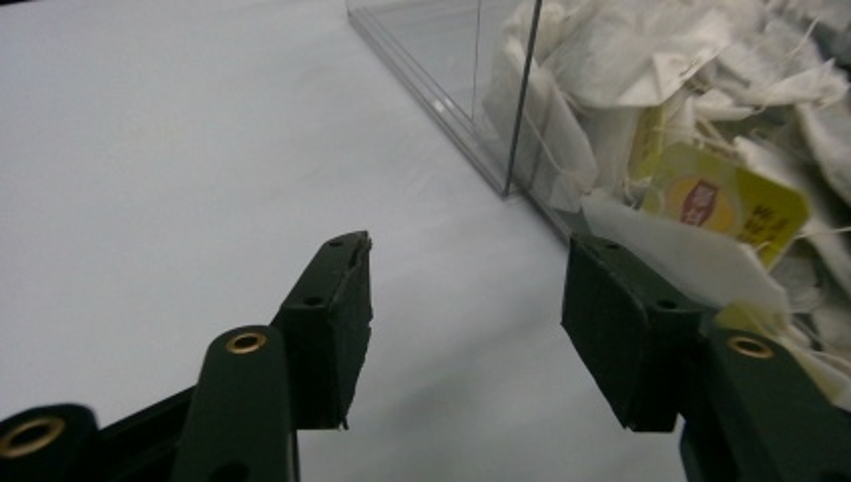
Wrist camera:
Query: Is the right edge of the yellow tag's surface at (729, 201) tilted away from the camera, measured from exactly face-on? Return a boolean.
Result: false
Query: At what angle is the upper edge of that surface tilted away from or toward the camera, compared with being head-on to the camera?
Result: 19 degrees toward the camera
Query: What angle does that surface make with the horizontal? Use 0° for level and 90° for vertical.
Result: 82 degrees
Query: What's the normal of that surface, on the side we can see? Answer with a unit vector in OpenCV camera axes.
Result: (-0.82, 0.35, -0.45)
